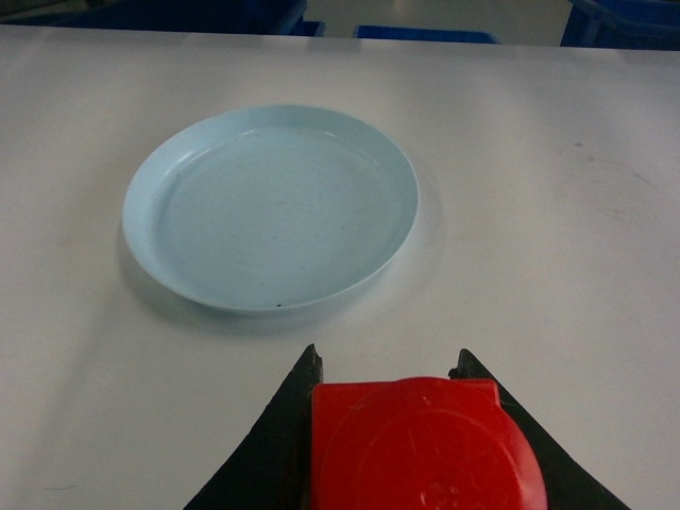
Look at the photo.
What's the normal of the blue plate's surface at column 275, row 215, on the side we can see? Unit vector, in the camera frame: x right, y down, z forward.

(0.01, -0.61, -0.79)

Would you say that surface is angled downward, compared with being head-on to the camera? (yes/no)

no

